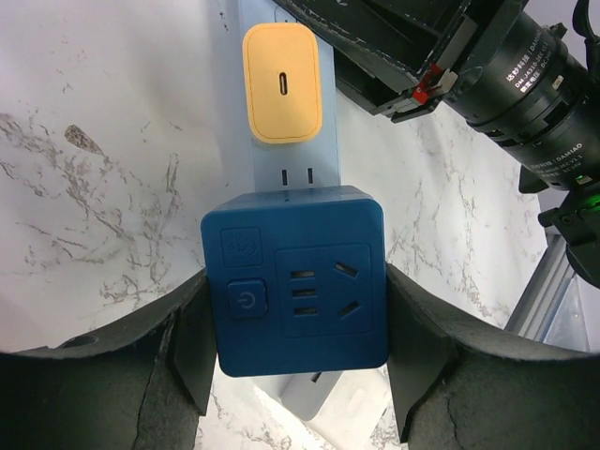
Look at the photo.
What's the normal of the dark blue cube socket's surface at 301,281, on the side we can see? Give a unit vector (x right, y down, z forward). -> x=-0.01, y=0.11, z=-0.99
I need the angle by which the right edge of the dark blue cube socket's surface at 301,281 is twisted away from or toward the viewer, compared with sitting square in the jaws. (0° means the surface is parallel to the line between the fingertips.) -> Away by 1°.
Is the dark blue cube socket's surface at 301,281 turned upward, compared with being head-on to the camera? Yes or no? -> No.
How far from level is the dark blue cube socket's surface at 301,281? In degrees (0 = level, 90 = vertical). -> 38°.
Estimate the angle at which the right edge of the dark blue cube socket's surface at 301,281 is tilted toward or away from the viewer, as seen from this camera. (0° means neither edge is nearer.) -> 0°.
